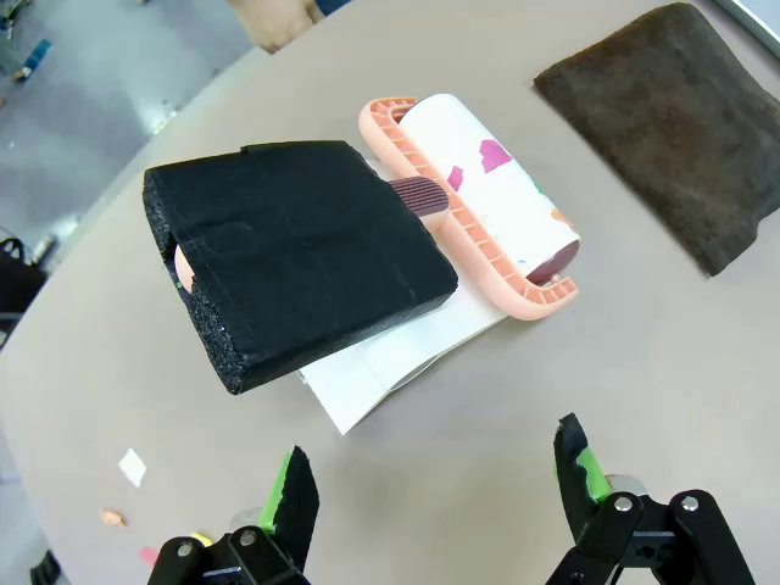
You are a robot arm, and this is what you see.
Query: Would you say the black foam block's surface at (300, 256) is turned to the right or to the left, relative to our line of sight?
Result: To the right
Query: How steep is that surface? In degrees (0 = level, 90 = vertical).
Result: 41 deg
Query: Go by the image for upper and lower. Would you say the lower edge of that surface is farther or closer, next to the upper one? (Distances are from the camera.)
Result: Closer
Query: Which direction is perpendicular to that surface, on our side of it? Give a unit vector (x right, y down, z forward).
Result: [0.40, -0.53, -0.75]
